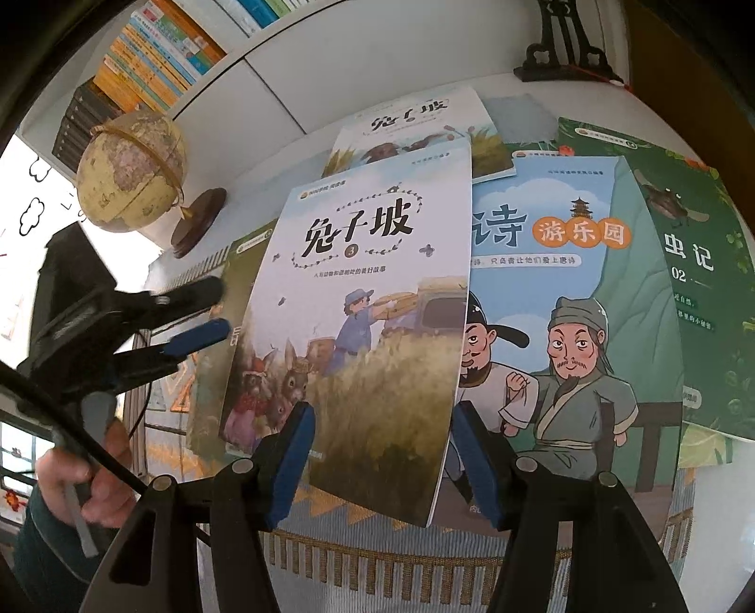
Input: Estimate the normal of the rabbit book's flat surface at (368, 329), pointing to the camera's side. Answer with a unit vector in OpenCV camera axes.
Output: x=-0.44, y=-0.40, z=-0.80
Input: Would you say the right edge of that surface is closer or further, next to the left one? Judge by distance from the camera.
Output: closer
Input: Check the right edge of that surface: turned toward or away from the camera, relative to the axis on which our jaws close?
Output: toward
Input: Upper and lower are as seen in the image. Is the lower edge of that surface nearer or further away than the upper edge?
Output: nearer
